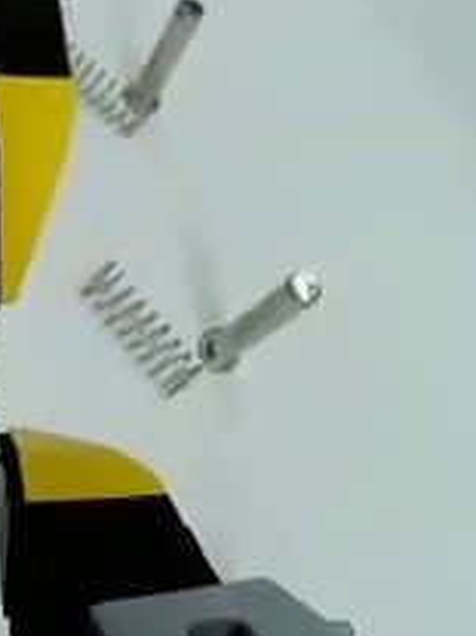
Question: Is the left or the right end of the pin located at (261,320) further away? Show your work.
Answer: Ends: right (317,277); left (203,361)
Axis, left to right (right, down, forward): (0.50, -0.37, -0.79)
Result: left

